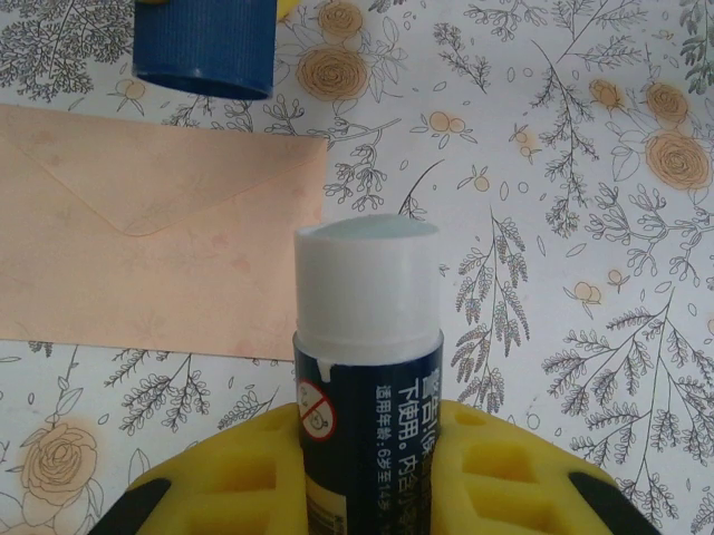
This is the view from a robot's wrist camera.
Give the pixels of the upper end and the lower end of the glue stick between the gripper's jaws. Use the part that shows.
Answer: <376, 215> and <362, 534>
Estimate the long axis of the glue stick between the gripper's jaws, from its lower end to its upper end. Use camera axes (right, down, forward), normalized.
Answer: (0.04, -0.99, -0.15)
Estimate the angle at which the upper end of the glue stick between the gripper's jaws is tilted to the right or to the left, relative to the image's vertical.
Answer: Right by 2 degrees.
